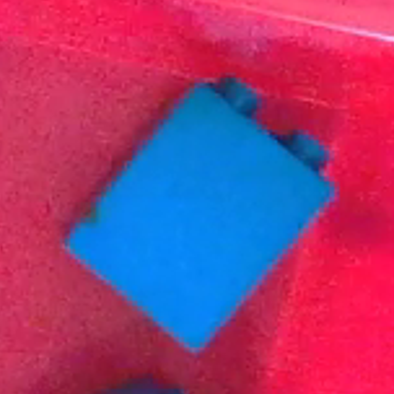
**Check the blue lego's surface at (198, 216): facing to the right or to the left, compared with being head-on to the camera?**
to the right

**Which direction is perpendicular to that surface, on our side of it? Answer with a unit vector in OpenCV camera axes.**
[0.15, 0.02, -0.99]

